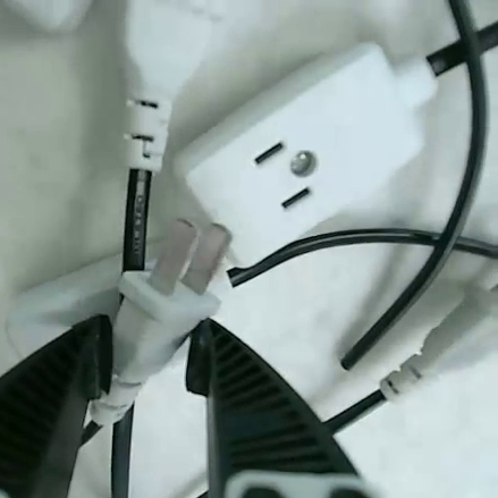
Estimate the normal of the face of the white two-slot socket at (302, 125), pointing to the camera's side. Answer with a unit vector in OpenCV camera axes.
x=0.20, y=0.30, z=-0.93
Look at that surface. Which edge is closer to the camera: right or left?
The left edge.
